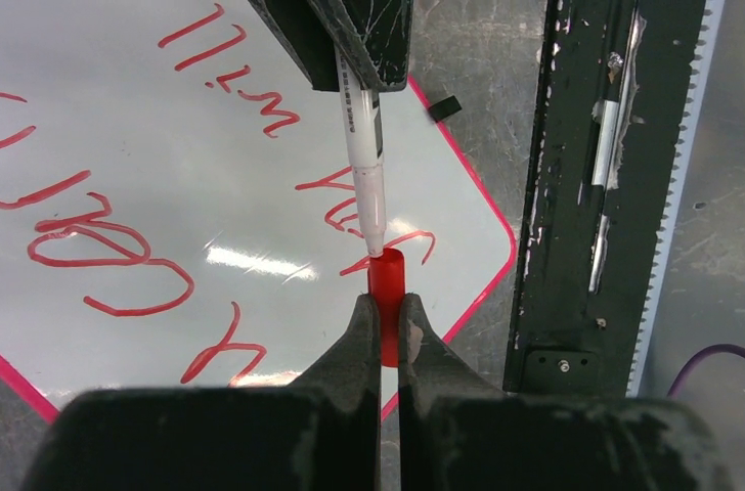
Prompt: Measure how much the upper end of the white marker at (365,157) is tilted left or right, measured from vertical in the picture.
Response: left by 7 degrees

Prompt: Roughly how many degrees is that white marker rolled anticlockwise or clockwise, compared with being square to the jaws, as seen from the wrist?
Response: anticlockwise by 5 degrees

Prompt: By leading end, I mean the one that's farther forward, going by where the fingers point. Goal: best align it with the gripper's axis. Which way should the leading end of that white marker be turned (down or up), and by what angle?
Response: turn it down by 71 degrees

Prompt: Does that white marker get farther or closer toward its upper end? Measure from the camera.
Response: closer

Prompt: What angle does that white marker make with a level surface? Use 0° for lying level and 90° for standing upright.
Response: 16 degrees

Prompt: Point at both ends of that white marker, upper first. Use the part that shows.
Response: (352,49) and (378,256)

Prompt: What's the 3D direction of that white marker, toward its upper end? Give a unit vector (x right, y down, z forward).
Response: [-0.11, -0.85, -0.51]

